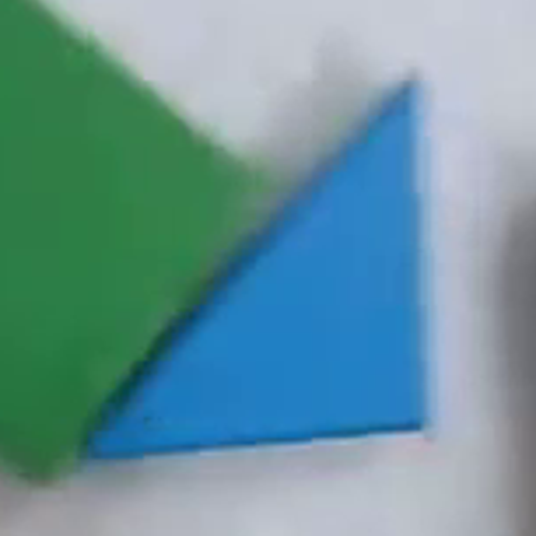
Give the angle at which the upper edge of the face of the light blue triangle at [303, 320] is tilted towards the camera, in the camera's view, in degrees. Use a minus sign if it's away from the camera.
-4

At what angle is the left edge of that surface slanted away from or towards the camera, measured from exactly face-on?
Towards by 7 degrees

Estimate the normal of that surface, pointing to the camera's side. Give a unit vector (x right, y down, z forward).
[0.10, -0.10, -0.99]

